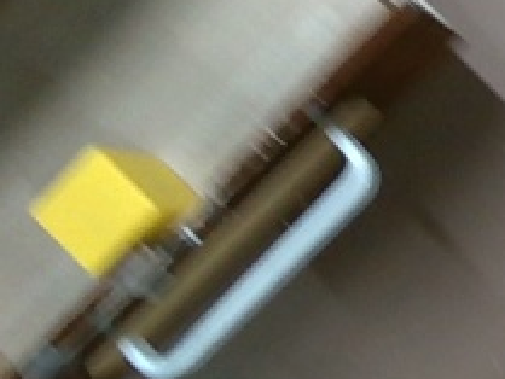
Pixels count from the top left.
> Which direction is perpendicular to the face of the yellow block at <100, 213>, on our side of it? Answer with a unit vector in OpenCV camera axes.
(-0.55, -0.09, -0.83)
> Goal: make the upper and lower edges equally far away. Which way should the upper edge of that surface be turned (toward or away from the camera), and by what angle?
turn it 5° toward the camera
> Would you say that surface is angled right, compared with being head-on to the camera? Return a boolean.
false
